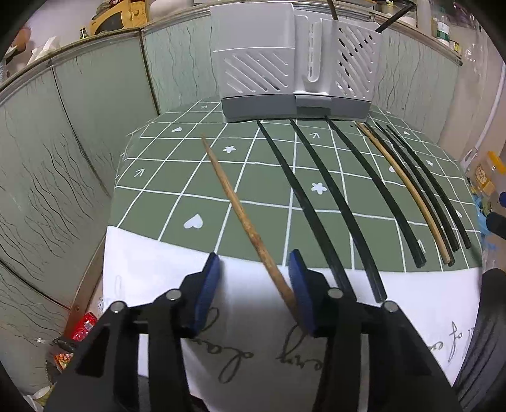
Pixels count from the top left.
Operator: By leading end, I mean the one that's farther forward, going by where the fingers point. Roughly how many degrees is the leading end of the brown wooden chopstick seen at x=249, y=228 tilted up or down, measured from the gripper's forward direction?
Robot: up by 33°
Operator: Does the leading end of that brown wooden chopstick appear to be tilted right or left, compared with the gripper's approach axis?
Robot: left
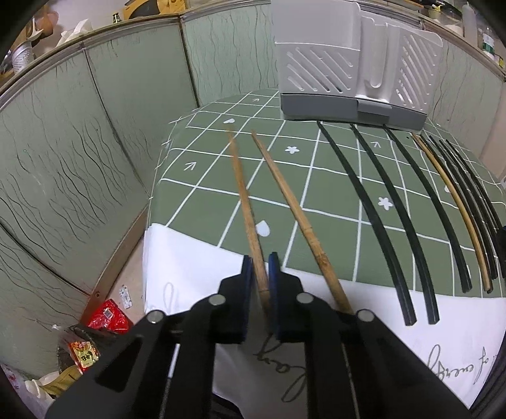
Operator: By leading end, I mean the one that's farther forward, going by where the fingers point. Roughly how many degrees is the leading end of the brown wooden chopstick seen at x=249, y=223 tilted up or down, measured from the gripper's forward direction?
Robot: up by 35°
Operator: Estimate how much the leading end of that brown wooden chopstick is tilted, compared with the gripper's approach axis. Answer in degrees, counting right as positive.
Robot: -14
